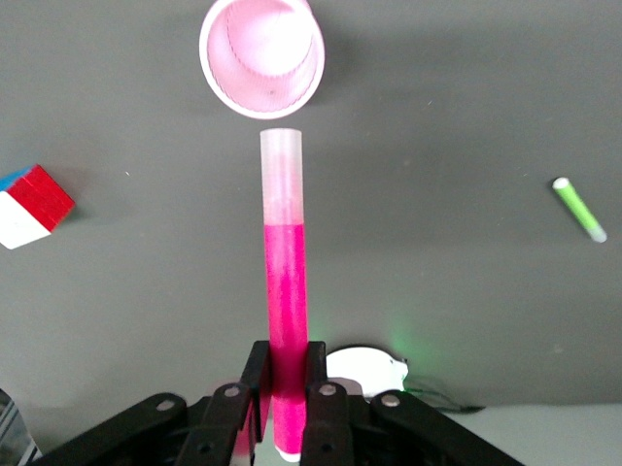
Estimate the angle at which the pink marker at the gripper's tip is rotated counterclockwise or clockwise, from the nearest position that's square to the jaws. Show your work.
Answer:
Ends: upper (281, 128); lower (290, 462)
Axis, lower to upper (right, down, forward): x=-0.02, y=-1.00, z=-0.06
Fingers: x=0.01, y=-0.08, z=1.00
Result: 0°
